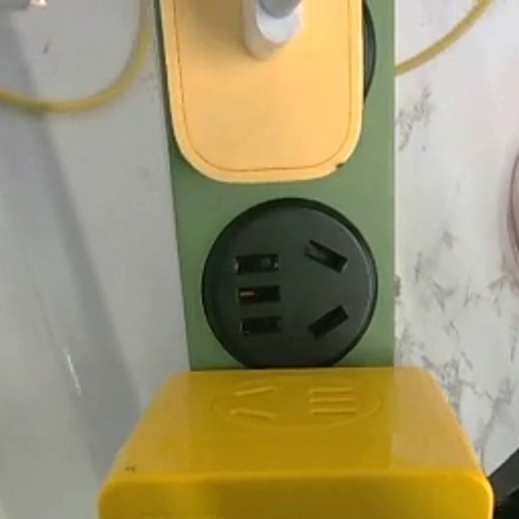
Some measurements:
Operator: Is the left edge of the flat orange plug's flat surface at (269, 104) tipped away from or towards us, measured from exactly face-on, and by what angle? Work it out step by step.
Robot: Normal (right, down, forward): [0.10, 0.18, -0.98]
Result: Towards us by 7 deg
